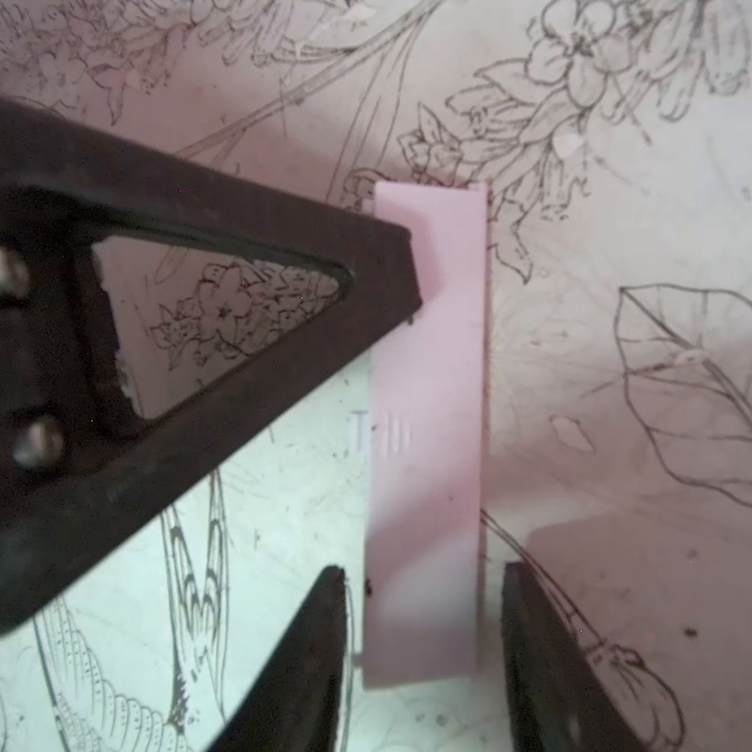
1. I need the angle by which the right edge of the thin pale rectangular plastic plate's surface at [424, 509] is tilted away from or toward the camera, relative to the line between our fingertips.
Toward by 1 degree.
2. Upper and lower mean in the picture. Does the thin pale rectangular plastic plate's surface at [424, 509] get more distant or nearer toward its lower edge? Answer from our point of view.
More distant.
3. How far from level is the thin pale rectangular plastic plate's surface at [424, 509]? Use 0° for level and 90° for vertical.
18 degrees.
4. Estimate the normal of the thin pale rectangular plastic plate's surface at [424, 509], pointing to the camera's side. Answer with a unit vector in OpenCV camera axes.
[-0.12, 0.09, -0.99]
